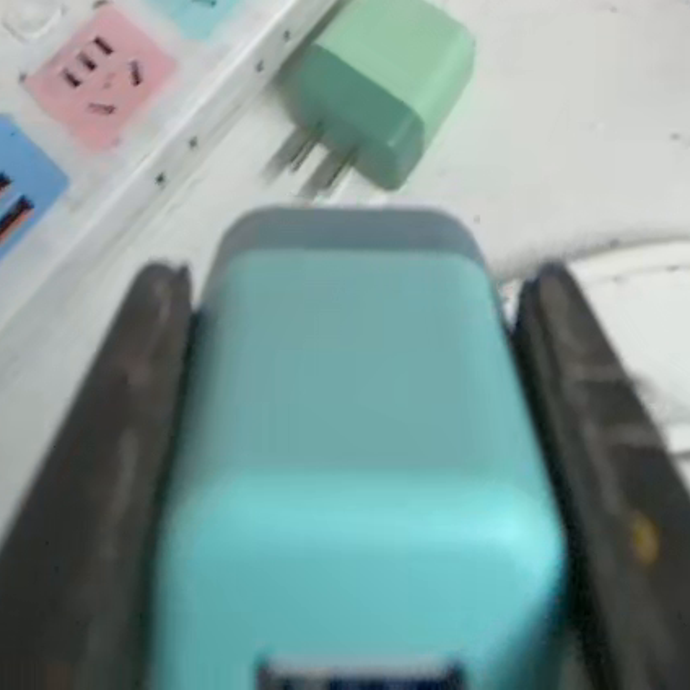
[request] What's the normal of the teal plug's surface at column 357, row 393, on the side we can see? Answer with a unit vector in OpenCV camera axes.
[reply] x=0.02, y=-0.88, z=-0.48
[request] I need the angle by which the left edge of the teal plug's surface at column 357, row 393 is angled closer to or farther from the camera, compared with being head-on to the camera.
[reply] 3 degrees closer to the camera.
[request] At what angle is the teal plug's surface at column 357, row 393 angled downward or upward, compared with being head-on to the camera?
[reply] 59 degrees upward.
